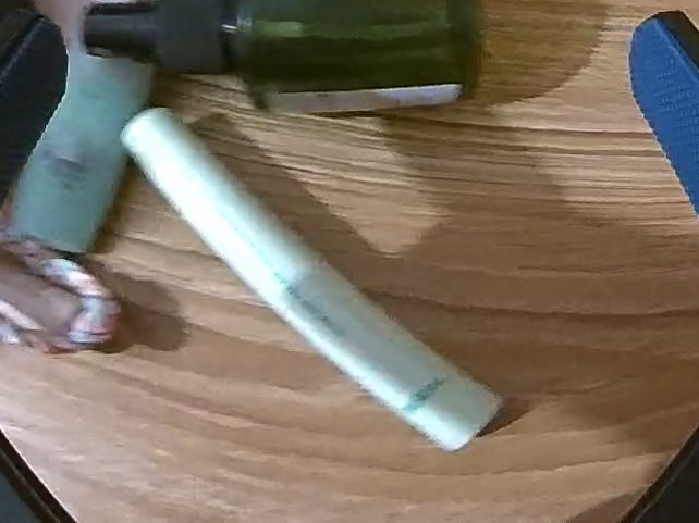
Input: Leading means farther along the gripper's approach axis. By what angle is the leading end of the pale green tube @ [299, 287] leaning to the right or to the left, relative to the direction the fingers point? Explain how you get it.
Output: Ends: left [134, 119]; right [484, 430]
Axis, right to left (right, down, forward): (-0.72, -0.66, 0.20)
Fingers: (-0.01, -0.78, 0.62)
Result: to the left by 48 degrees
